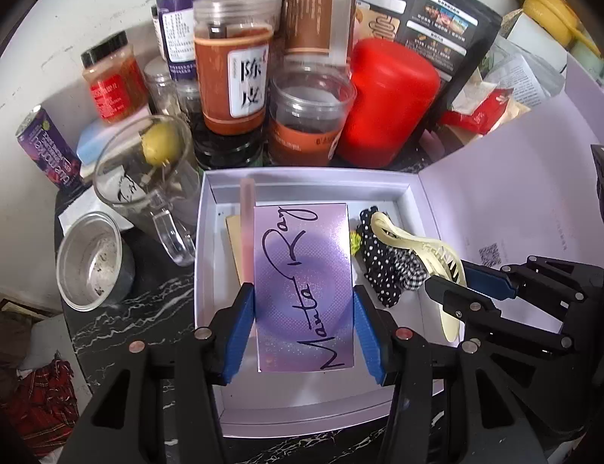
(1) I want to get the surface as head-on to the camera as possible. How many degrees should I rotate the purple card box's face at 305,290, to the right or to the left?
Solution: turn it 3° left
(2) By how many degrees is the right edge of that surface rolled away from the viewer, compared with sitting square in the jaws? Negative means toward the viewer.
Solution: 1
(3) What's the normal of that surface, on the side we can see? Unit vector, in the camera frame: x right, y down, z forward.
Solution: [0.04, -0.20, -0.98]
